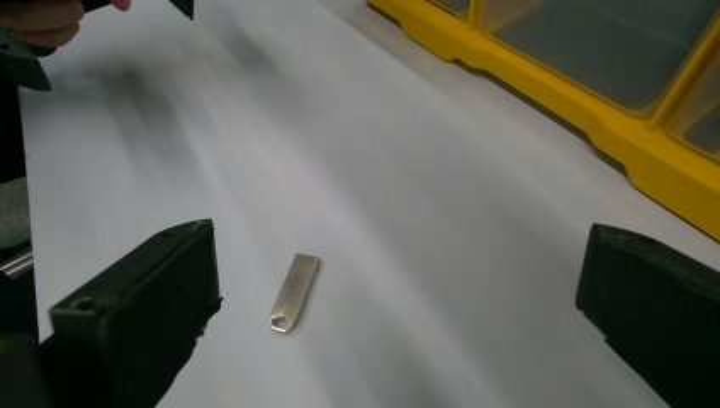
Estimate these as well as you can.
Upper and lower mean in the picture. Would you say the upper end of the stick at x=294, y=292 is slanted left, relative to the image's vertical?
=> nope
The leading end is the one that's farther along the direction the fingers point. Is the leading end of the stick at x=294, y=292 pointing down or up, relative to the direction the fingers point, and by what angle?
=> 39 degrees up
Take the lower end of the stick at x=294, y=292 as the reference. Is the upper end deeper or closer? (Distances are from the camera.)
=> deeper
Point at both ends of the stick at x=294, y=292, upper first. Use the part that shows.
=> x=310, y=255 and x=278, y=332
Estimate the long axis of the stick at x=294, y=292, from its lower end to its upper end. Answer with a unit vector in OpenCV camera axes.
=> [0.28, -0.79, 0.54]
